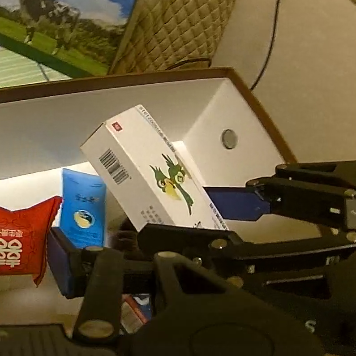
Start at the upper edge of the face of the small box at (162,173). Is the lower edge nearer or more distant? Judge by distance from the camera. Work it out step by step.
Normal (right, down, forward): [0.67, -0.42, -0.62]
Result: nearer

